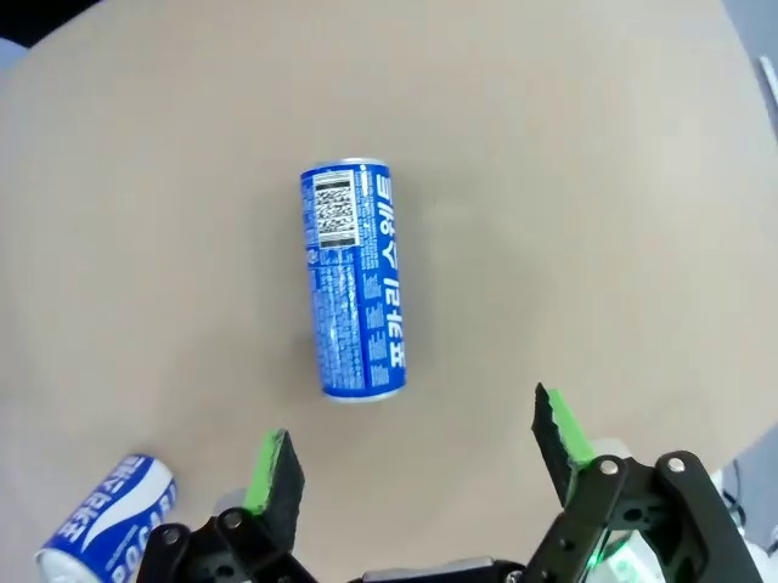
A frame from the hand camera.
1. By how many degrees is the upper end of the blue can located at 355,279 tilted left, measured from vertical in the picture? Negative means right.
5
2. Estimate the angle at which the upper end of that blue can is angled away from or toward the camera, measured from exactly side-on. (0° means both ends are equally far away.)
2 degrees toward the camera.
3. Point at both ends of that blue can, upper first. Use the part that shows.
344,158 and 367,400
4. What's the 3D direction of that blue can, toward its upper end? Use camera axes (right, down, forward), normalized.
[-0.09, -0.99, -0.07]
